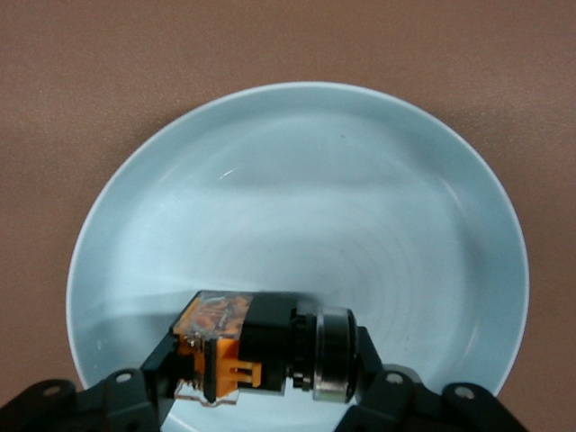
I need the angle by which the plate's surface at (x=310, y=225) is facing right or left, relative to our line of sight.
Right by 7°
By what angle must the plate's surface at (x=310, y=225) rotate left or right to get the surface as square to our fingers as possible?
Turn it left by 4°
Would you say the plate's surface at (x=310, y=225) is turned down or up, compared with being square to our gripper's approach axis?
Down
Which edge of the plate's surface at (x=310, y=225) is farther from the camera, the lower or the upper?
Lower
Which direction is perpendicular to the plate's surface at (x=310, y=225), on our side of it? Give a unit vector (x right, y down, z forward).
[0.06, 0.23, -0.97]
